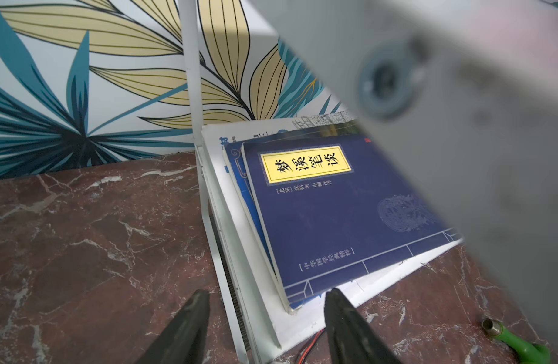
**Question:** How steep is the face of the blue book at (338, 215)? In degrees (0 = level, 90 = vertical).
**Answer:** 2°.

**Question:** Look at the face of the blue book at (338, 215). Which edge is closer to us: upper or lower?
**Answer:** Lower.

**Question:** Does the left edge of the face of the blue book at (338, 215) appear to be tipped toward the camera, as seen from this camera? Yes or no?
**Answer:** Yes.

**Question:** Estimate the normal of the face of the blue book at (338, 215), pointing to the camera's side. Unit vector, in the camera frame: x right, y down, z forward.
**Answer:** x=0.26, y=-0.57, z=-0.78

